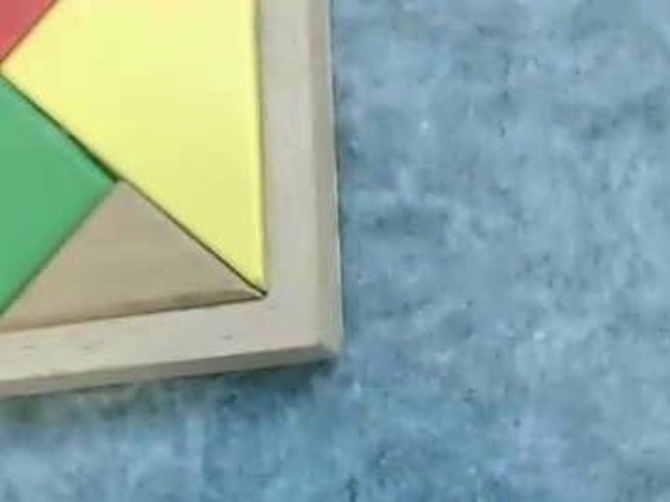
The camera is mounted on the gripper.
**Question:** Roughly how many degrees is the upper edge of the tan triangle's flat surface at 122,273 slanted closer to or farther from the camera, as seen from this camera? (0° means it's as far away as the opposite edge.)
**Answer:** 21 deg farther.

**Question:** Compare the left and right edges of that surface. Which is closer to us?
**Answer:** Right.

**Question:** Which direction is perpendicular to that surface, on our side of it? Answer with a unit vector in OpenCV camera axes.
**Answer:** (-0.38, -0.34, -0.86)

